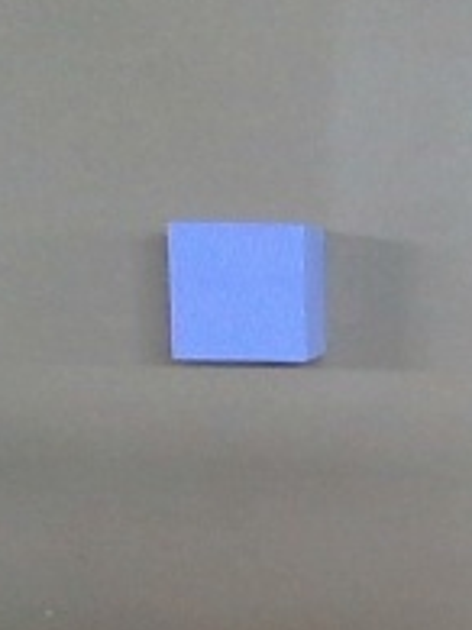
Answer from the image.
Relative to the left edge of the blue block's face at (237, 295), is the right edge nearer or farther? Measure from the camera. nearer
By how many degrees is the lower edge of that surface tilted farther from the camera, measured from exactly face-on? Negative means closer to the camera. 2
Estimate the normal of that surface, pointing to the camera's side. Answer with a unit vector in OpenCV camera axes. (-0.18, 0.05, -0.98)
